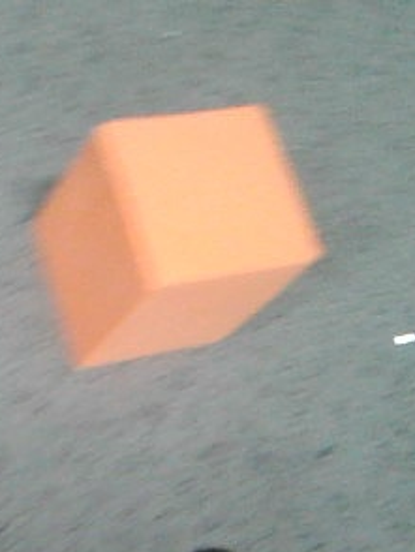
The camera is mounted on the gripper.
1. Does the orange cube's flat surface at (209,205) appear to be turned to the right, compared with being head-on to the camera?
Yes
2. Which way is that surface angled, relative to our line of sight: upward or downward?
Up
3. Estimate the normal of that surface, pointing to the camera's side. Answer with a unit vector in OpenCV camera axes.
(0.47, -0.46, -0.75)
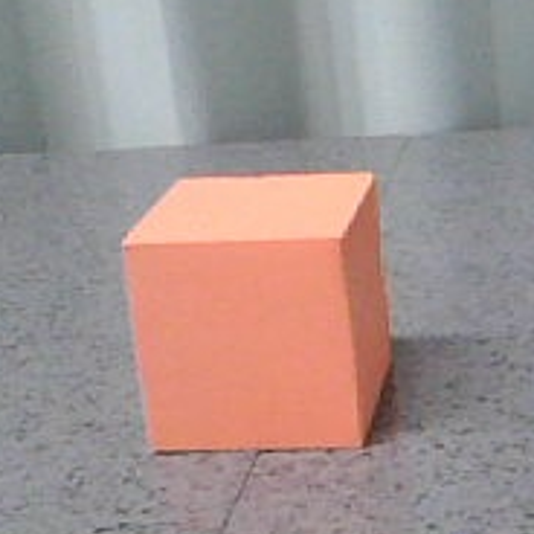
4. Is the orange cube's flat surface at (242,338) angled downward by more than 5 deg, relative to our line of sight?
Yes
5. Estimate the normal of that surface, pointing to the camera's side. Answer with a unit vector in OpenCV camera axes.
(-0.20, 0.32, -0.92)
